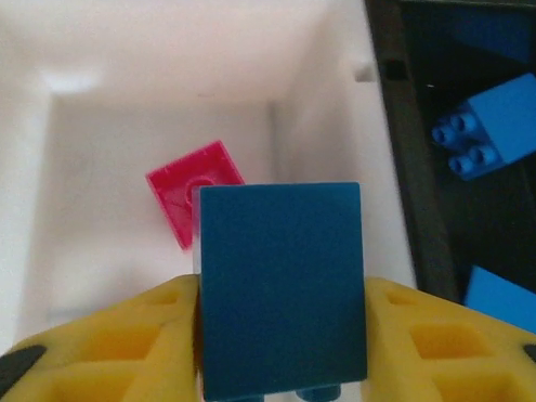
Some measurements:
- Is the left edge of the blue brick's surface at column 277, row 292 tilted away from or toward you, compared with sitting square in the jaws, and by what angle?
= toward me by 8°
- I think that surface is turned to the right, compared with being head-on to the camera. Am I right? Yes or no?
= yes
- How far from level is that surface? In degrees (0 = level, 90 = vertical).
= 8°
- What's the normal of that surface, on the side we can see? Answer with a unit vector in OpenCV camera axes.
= x=0.13, y=-0.07, z=-0.99
